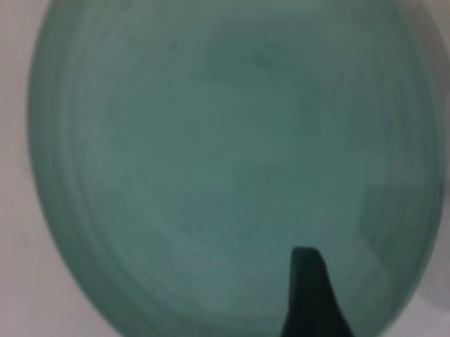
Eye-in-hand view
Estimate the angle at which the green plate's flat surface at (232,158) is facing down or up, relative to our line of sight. down by 9 deg
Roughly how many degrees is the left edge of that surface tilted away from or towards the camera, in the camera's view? away by 30 deg
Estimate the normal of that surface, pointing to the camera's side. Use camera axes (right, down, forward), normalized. [-0.51, 0.16, -0.84]
